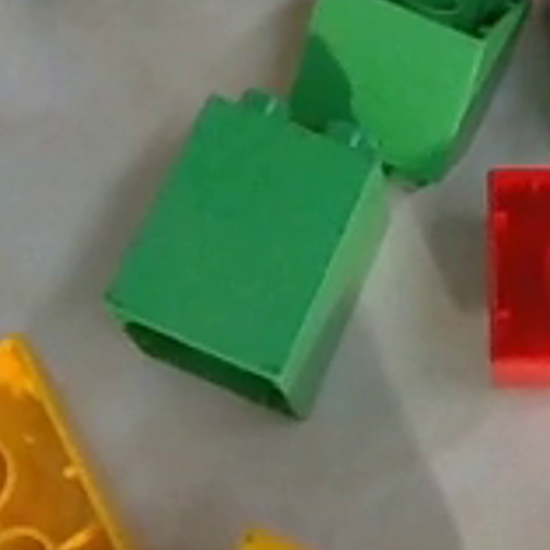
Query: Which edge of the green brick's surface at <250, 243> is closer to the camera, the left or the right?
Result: the right edge
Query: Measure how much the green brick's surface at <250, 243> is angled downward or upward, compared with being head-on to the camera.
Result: upward by 17 deg
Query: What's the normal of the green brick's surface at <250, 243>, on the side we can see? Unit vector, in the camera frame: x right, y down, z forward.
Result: (-0.16, -0.27, -0.95)
